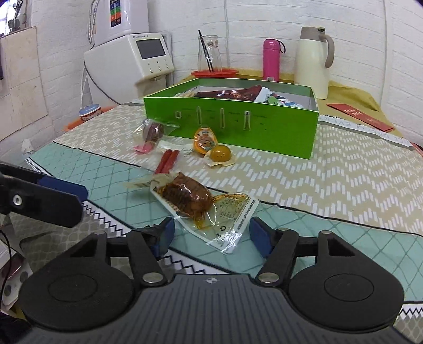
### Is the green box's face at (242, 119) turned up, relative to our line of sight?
No

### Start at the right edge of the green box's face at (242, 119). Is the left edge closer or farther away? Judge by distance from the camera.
Farther away

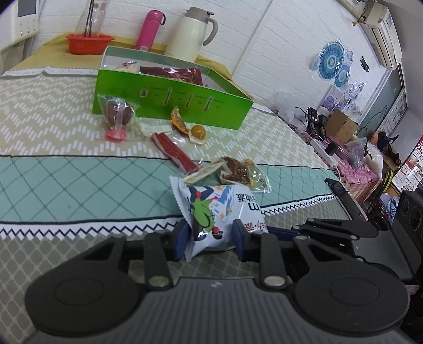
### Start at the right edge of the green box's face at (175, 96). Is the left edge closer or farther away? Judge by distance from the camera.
Closer

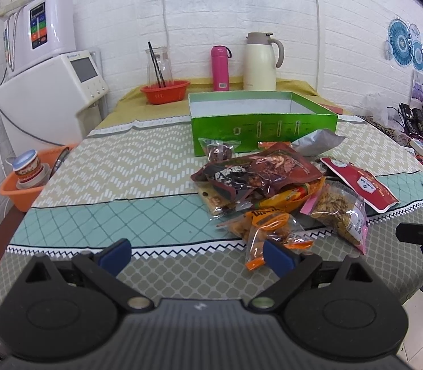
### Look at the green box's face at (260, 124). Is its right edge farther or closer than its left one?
Farther

